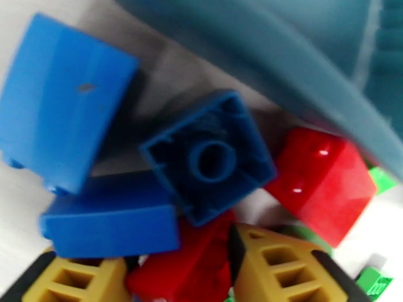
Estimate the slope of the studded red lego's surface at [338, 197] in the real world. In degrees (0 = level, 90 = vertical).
2°.
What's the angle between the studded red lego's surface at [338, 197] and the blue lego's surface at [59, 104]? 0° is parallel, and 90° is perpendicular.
5°.
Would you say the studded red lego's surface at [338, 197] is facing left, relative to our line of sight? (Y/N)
N
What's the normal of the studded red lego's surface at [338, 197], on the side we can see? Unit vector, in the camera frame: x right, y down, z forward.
(0.21, 0.24, -0.95)
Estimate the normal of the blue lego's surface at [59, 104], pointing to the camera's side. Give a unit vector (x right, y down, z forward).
(0.28, 0.19, -0.94)
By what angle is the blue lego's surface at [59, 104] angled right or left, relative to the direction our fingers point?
11° right.
